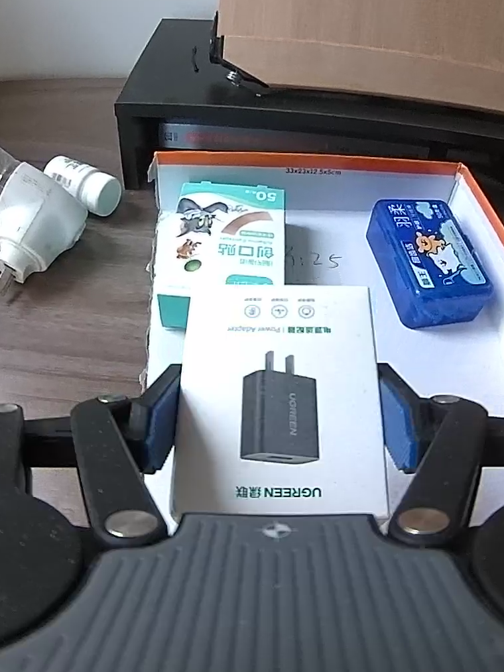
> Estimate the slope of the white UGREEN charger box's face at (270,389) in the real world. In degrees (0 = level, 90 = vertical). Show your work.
Normal (right, down, forward): (-0.04, -0.51, -0.86)
Up: (0.06, -0.58, -0.81)
Result: 8 deg
